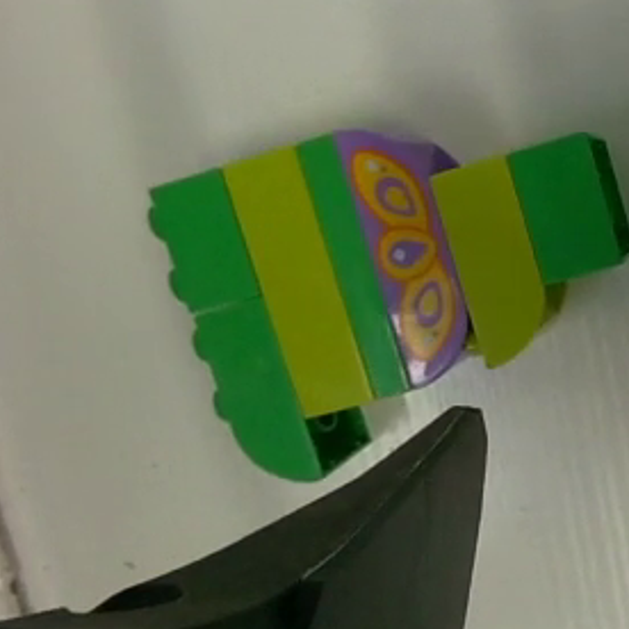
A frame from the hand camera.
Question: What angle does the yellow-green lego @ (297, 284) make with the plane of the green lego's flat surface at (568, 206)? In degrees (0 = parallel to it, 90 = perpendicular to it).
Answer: 1 degree.

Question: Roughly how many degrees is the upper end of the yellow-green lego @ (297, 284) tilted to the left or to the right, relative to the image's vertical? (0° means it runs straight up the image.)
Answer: Left by 17 degrees.

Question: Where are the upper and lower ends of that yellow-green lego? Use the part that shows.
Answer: (257, 153) and (337, 411)

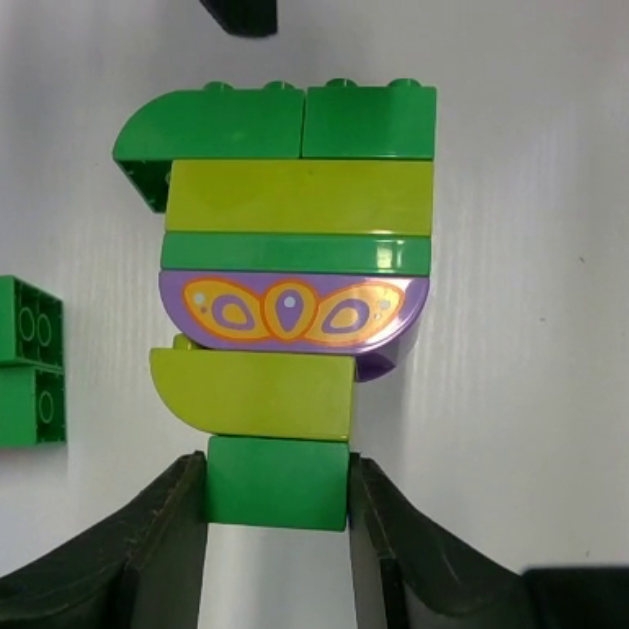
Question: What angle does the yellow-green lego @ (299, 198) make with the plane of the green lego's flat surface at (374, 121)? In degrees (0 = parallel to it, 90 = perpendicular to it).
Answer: 0 degrees.

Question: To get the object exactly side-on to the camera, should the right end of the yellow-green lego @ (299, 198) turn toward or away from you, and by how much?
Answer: Turn it away from me by 8 degrees.

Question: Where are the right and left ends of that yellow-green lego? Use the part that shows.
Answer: (433, 203) and (164, 194)

